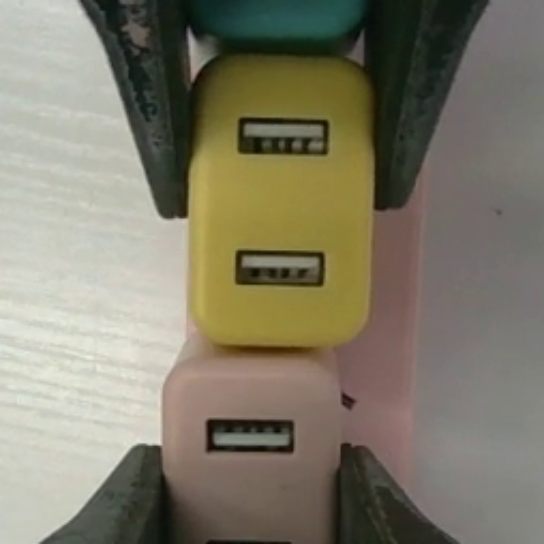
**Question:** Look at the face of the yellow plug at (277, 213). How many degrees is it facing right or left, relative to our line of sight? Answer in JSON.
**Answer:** {"direction": "right", "degrees": 2}

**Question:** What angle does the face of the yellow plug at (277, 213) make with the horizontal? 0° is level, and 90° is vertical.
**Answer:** 3 degrees.

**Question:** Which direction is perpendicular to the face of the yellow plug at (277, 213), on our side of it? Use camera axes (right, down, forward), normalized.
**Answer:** [0.03, 0.06, -1.00]

